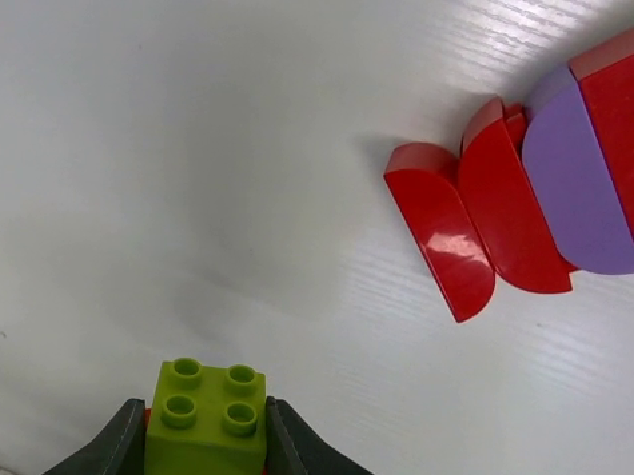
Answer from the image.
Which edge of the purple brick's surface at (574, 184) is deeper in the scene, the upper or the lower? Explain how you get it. Normal (right, down, forward): (-0.26, 0.42, -0.87)
Result: The lower edge.
